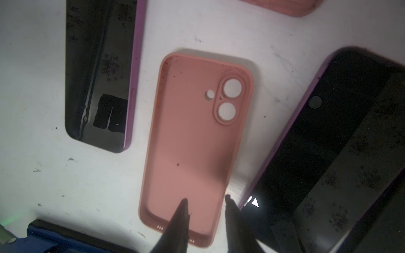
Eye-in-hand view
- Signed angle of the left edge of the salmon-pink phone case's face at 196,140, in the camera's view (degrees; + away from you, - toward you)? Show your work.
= Normal (right, down, forward): x=-0.22, y=0.15, z=-0.96
Result: 16
